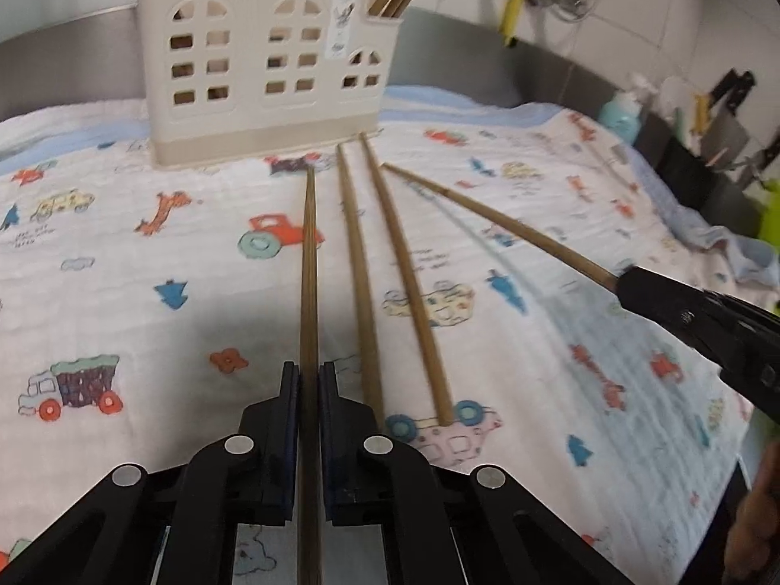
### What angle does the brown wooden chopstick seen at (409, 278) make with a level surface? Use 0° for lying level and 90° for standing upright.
1°

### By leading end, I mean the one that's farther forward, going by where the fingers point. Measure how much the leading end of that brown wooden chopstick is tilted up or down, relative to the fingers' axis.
35° up

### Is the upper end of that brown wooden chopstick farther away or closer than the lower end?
Farther away

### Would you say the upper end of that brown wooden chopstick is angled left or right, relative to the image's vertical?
Left

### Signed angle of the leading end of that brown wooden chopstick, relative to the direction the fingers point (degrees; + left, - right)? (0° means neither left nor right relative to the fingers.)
4

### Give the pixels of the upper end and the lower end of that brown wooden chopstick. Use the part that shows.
(361, 133) and (446, 425)

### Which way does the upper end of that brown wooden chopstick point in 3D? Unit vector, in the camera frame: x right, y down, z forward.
[-0.19, -0.79, 0.59]

